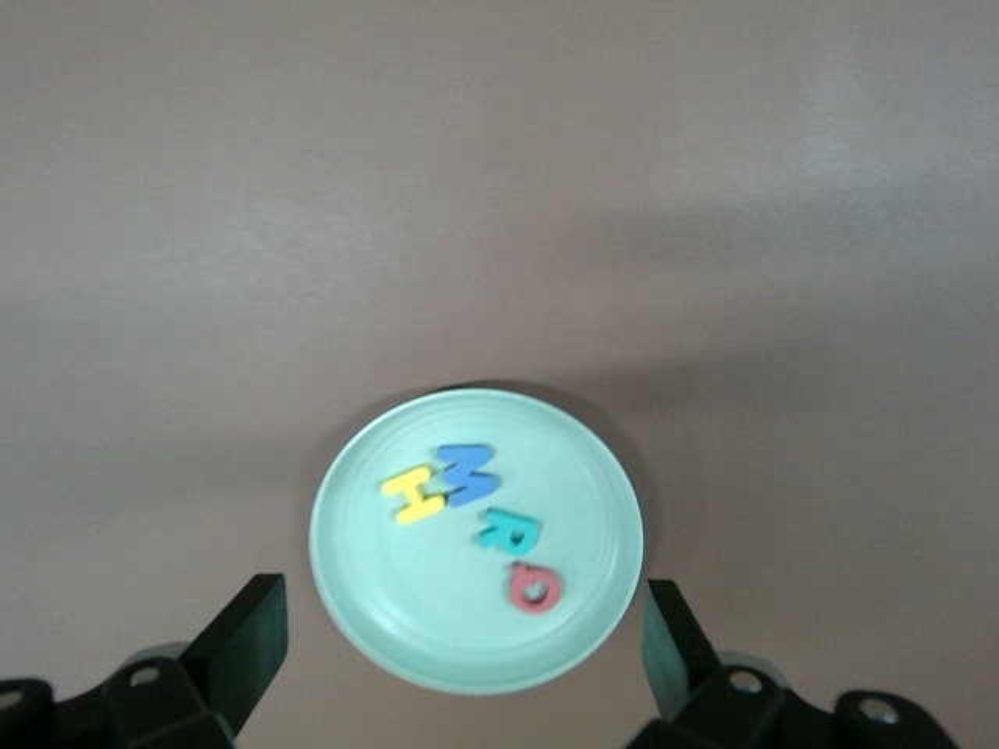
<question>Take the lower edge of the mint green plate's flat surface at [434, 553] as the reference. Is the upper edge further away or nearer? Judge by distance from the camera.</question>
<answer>Nearer</answer>
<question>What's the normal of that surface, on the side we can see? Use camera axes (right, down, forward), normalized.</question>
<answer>(-0.02, 0.20, -0.98)</answer>
